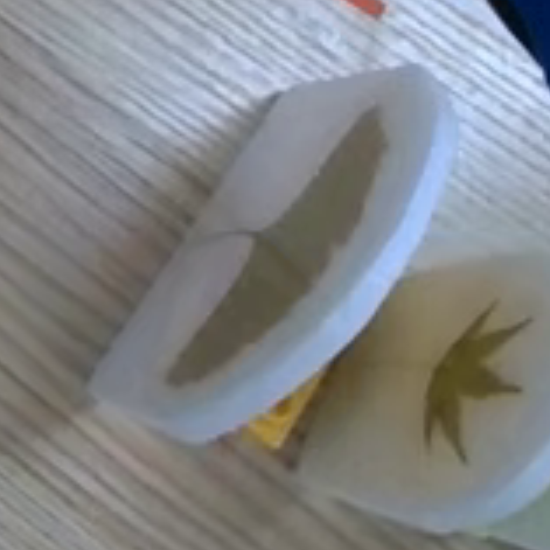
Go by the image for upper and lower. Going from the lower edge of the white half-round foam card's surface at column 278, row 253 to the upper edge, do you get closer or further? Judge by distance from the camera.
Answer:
further
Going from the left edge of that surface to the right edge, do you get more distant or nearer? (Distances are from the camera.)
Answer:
nearer
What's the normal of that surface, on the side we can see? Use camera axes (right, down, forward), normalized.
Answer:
(-0.72, -0.60, -0.34)
